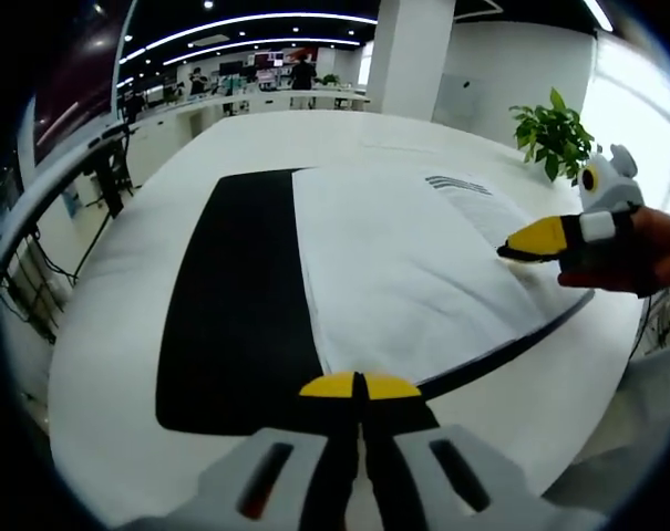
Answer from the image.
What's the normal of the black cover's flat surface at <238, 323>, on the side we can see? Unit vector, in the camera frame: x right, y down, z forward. x=0.04, y=-0.70, z=-0.71
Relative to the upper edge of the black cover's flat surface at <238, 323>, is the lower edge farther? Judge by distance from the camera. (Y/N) N
